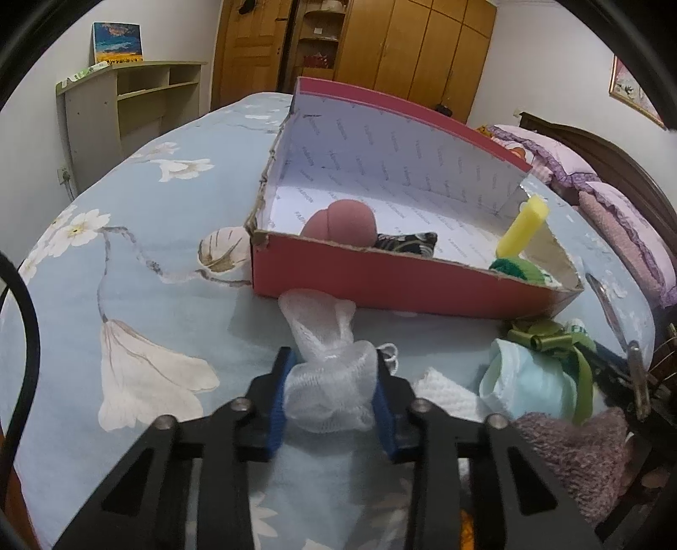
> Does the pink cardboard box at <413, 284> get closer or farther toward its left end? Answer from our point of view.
Closer.
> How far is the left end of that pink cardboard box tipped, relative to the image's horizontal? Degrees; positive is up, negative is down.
9
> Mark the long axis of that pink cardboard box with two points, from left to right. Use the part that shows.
<248, 262> and <574, 311>
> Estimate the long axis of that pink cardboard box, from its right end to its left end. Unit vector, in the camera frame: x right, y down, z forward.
[-0.97, -0.13, -0.19]
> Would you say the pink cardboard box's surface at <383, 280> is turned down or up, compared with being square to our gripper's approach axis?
Down.
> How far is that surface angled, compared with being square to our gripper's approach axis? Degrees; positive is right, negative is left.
-1
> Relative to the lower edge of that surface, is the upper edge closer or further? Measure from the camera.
Closer.
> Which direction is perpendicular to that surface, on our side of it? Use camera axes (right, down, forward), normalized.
[0.01, 0.78, -0.63]
